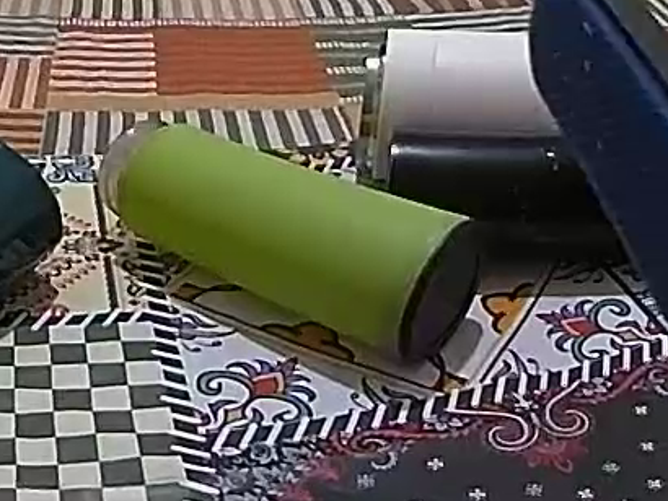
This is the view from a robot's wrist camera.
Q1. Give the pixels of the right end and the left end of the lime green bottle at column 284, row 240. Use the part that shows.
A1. column 469, row 310 and column 103, row 157

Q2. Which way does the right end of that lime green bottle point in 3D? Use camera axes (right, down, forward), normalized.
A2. [0.81, 0.36, -0.46]

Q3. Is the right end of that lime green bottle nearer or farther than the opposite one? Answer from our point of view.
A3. Nearer

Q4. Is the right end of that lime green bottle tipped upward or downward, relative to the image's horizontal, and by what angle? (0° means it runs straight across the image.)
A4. 23 degrees down

